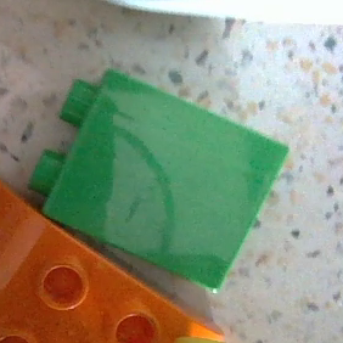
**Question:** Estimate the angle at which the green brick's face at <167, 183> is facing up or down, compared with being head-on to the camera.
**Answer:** 4° down

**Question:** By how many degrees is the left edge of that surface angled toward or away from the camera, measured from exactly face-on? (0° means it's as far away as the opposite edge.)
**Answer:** 15° toward the camera

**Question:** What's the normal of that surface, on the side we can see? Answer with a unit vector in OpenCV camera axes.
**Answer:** x=0.27, y=0.04, z=-0.96

